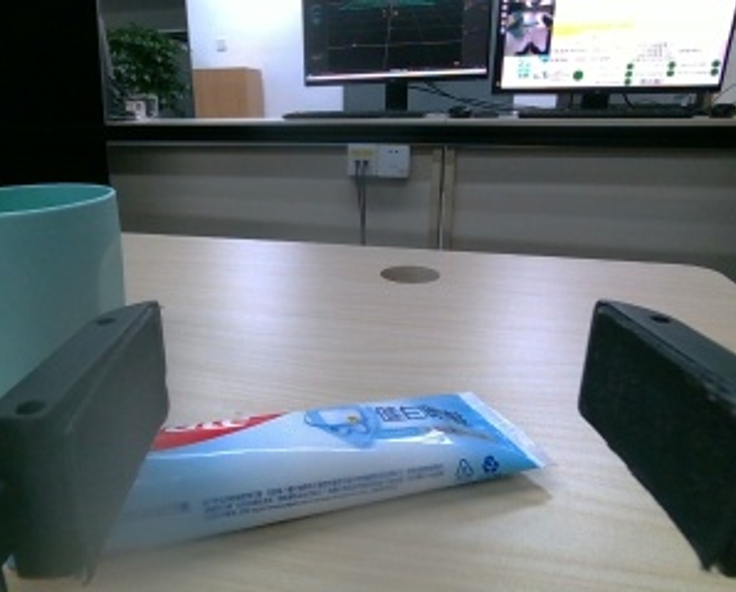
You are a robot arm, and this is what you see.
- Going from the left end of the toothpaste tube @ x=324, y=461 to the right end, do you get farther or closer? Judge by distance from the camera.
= Farther.
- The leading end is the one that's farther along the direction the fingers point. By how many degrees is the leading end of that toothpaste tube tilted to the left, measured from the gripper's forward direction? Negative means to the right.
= -70
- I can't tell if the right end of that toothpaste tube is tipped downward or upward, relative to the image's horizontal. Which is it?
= Up.
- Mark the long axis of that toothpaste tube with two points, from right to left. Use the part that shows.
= x=535, y=423 and x=104, y=499
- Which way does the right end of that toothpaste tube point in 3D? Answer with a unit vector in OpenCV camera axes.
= (0.91, -0.06, 0.42)
